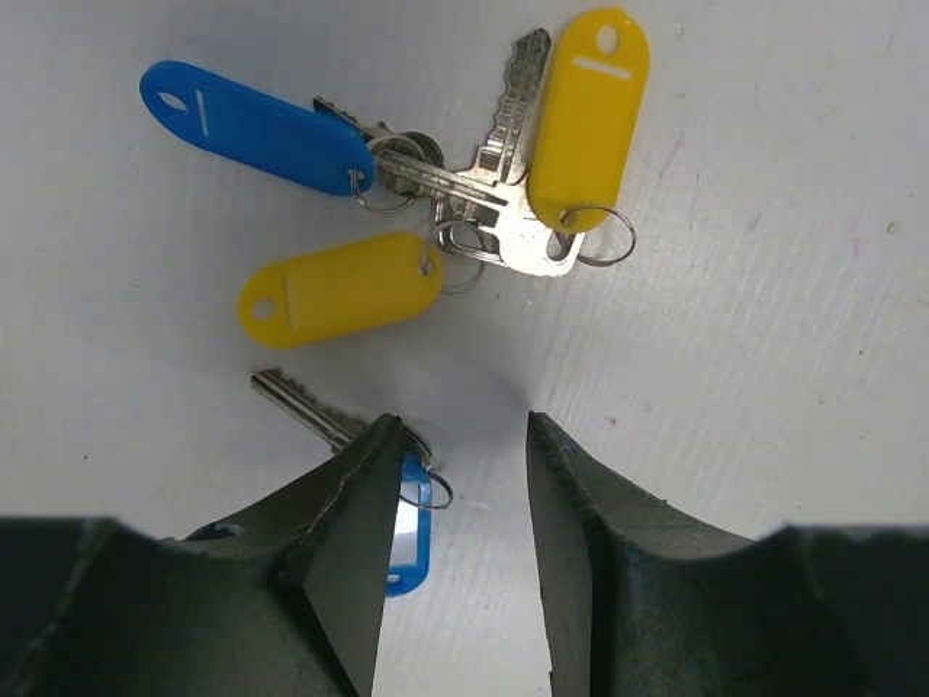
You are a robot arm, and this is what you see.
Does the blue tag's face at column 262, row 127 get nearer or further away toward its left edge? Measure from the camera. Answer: Further away.
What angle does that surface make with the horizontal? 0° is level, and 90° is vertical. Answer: 39°.
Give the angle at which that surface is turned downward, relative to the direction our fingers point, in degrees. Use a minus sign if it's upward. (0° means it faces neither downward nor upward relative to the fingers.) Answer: 5
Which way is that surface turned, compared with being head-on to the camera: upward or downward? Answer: Downward.
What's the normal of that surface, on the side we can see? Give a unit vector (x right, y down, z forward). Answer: x=-0.15, y=0.81, z=-0.57
